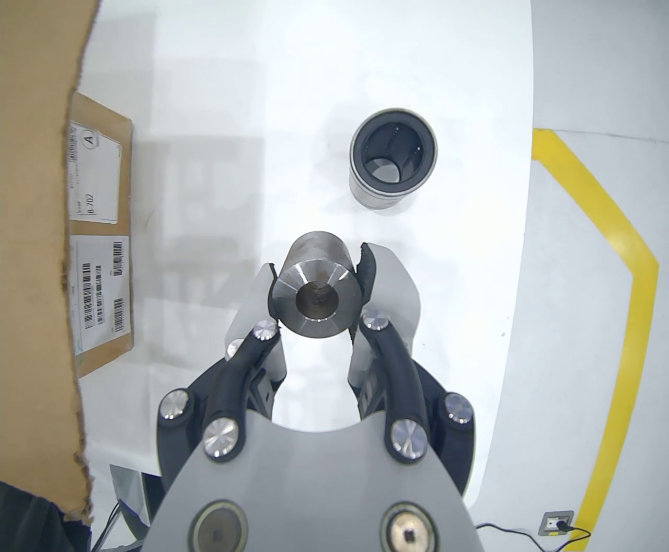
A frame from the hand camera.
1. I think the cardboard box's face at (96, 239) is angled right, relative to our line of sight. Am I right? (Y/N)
Y
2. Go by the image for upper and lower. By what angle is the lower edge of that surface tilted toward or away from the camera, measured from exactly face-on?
away from the camera by 4°
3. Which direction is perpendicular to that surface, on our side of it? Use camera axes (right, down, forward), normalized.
[1.00, 0.09, -0.02]
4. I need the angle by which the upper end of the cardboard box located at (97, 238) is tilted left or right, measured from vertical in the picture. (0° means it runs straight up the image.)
left by 1°
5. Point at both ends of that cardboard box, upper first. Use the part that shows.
(99, 98) and (105, 371)
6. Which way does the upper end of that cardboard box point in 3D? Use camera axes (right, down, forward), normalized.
[0.09, -0.98, -0.18]
